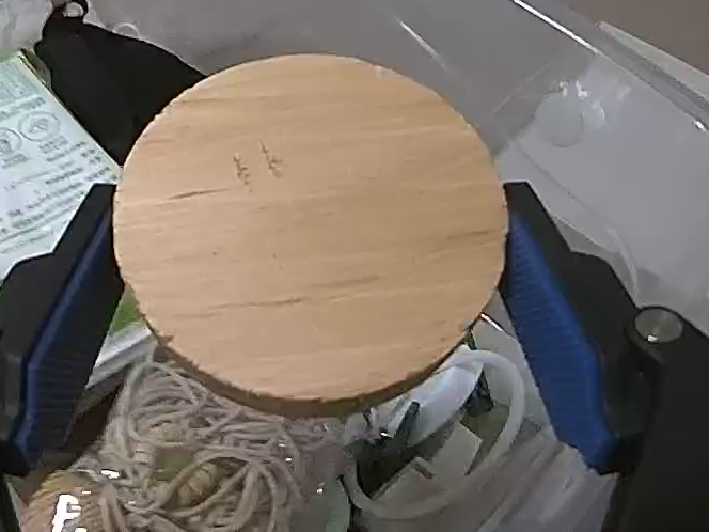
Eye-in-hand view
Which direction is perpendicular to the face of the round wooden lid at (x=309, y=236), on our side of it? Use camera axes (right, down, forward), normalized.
(0.07, -0.36, -0.93)
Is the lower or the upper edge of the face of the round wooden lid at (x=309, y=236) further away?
the upper edge
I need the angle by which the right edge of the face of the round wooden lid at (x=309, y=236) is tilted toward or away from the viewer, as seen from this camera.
1 degree away from the viewer
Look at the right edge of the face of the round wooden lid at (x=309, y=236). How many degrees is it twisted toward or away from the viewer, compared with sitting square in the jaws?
1 degree toward the viewer
